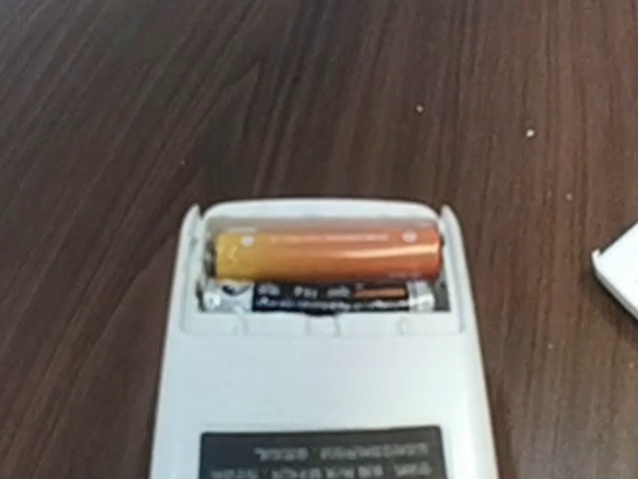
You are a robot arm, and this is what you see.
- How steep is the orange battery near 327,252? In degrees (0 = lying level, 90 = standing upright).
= 15 degrees
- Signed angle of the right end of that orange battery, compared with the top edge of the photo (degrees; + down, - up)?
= -2
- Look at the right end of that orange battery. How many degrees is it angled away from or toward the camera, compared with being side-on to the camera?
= away by 2 degrees
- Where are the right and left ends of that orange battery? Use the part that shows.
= 441,248 and 213,256
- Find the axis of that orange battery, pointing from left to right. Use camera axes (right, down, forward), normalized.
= x=1.00, y=-0.03, z=0.02
